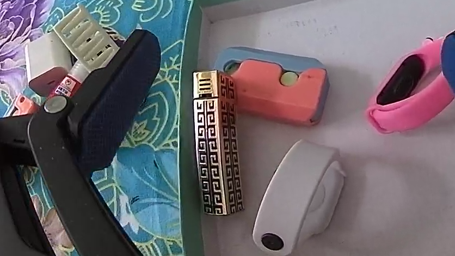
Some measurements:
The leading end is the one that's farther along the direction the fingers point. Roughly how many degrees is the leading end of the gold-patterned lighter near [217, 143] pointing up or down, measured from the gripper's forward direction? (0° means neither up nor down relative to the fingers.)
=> 38° up
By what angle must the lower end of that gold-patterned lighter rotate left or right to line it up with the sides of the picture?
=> turn it 2° left
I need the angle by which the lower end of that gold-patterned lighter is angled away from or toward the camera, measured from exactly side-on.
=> 2° toward
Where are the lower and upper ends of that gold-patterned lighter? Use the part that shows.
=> [220, 214] and [216, 70]
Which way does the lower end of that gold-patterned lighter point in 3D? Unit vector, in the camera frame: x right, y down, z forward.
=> x=0.00, y=1.00, z=-0.08
